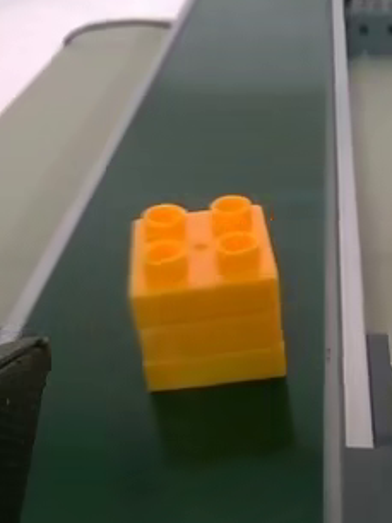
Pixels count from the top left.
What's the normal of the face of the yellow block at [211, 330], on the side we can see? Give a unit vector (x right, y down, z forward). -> x=0.01, y=0.50, z=-0.87
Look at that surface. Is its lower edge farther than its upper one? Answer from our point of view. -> Yes.
